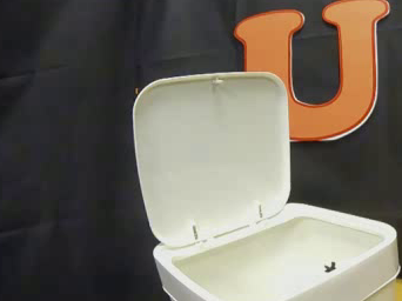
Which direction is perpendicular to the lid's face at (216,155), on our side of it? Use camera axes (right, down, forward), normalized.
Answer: (0.49, 0.11, -0.87)
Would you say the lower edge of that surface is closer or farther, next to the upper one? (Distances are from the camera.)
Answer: farther
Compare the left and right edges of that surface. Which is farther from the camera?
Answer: right
